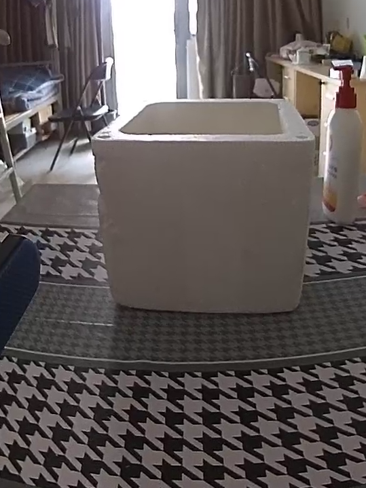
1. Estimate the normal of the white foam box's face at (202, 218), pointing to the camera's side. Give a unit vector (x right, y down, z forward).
[-0.12, 0.50, -0.86]
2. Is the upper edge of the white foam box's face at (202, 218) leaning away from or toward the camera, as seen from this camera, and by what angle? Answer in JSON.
{"direction": "toward", "degrees": 26}
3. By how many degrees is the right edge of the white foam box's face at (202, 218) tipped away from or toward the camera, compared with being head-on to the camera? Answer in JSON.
{"direction": "toward", "degrees": 5}
